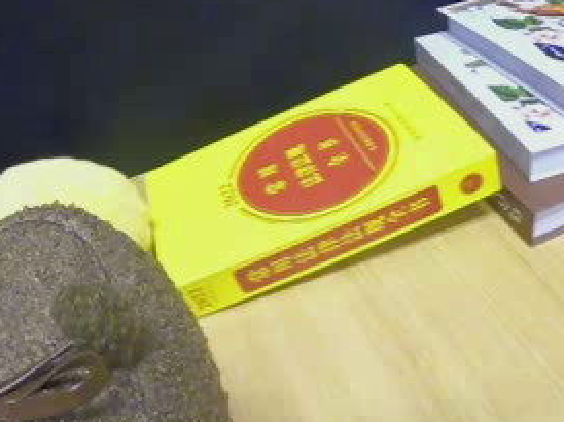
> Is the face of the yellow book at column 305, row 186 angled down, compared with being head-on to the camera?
no
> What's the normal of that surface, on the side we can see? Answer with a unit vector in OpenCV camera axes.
(-0.31, -0.68, -0.67)
